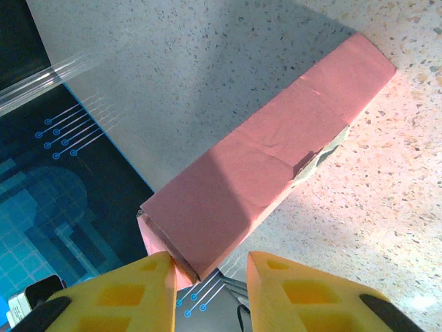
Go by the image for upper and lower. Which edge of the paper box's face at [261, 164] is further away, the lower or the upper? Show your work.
Normal (right, down, forward): [0.15, -0.39, -0.91]
Result: Upper.
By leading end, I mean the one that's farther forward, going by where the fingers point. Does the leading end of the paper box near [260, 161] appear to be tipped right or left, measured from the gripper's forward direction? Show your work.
Ends: right [376, 47]; left [157, 262]
Axis, left to right (right, down, forward): [0.68, -0.62, 0.38]
Fingers: [-0.03, -0.46, 0.89]
Result: Right.
